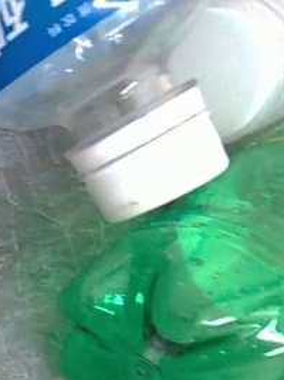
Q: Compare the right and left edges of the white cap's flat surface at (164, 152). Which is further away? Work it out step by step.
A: Normal (right, down, forward): x=0.47, y=0.06, z=-0.88
Result: the right edge
